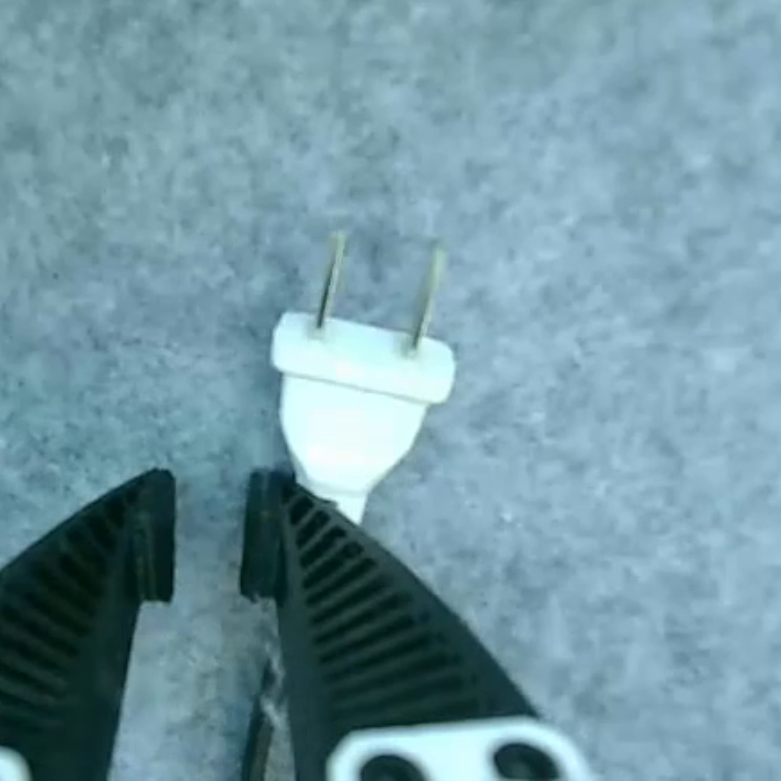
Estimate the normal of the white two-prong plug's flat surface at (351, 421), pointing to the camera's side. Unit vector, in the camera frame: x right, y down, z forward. (0.10, 0.24, -0.97)
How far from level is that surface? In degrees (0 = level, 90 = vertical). 2°
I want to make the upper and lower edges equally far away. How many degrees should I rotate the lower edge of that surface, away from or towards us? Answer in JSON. {"turn": "towards", "degrees": 16}
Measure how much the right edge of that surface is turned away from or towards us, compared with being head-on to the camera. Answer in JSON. {"direction": "away", "degrees": 3}
